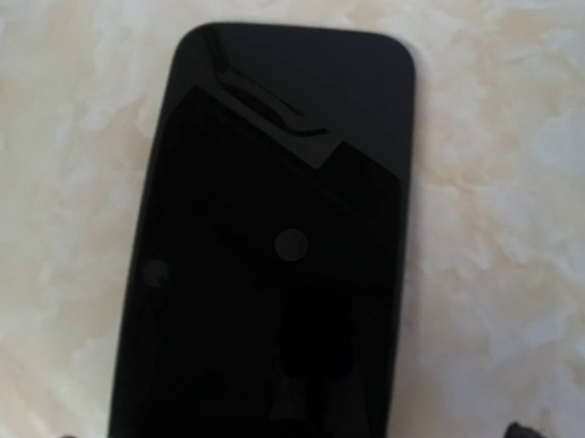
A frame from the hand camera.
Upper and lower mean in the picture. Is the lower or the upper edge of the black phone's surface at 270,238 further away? the upper edge
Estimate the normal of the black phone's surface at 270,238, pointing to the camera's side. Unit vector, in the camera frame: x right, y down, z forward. (-0.06, -0.21, -0.98)
